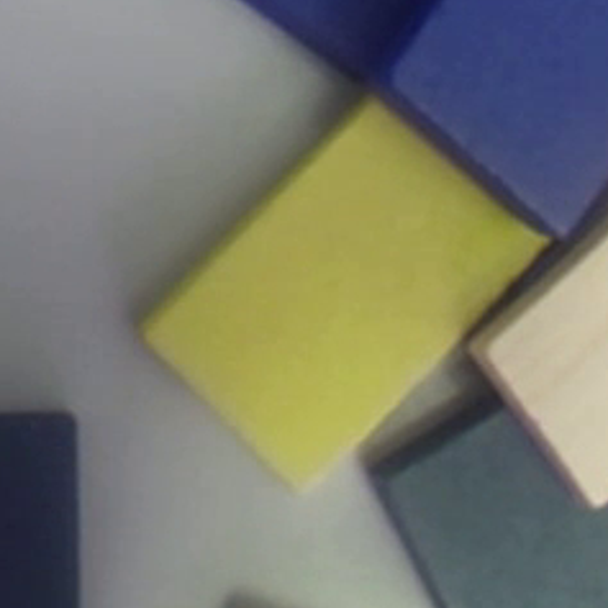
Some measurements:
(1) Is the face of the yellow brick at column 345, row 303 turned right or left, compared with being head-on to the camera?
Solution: right
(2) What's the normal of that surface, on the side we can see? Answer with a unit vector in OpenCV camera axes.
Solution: (0.18, 0.07, -0.98)
